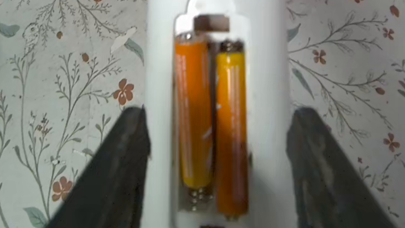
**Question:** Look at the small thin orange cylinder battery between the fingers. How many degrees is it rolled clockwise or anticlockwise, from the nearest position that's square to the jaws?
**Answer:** 0 degrees

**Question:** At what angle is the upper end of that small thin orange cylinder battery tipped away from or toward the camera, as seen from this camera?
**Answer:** 15 degrees toward

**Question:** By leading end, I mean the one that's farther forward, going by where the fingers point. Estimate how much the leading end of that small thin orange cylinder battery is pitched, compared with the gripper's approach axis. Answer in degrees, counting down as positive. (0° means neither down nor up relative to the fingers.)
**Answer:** -50

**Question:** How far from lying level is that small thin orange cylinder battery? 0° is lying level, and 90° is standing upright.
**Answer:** 27 degrees

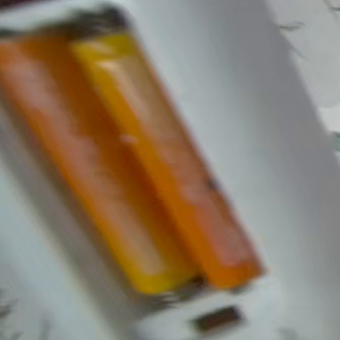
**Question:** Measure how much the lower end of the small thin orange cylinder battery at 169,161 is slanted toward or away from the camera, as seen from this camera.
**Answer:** 0 degrees

